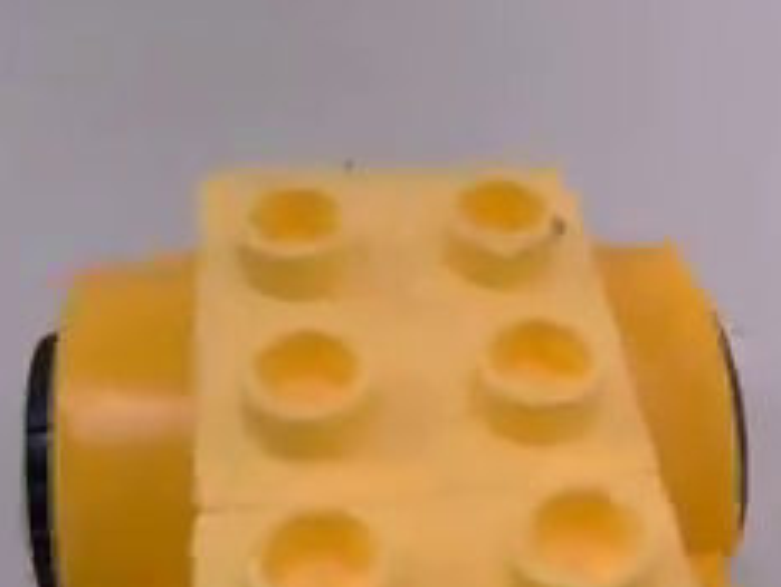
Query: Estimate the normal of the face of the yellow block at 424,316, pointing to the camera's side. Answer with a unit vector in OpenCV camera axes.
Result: (0.00, -0.72, -0.69)
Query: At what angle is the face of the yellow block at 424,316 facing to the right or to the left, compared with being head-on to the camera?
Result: right by 1 deg
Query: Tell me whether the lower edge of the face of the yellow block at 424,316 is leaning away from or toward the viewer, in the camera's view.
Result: toward
